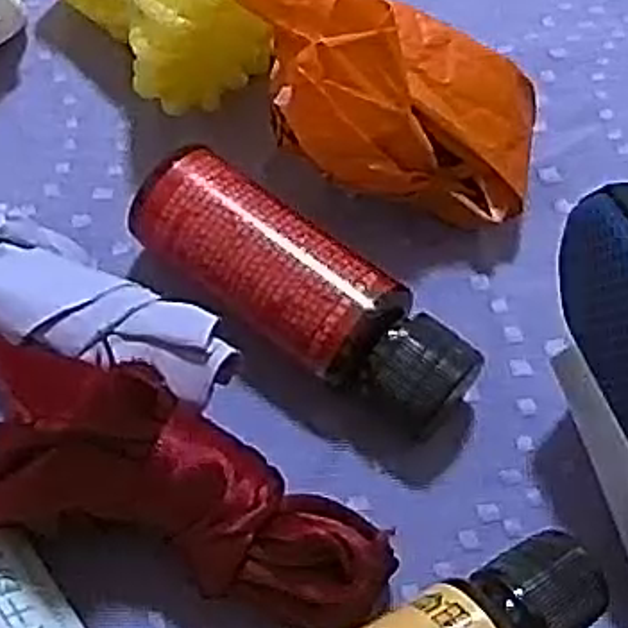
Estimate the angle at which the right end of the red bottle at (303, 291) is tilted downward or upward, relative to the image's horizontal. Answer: down by 37°
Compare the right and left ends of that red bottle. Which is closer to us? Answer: right
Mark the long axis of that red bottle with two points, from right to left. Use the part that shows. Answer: (457, 403) and (151, 174)
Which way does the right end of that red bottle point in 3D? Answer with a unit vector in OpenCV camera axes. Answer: x=0.77, y=0.59, z=-0.24
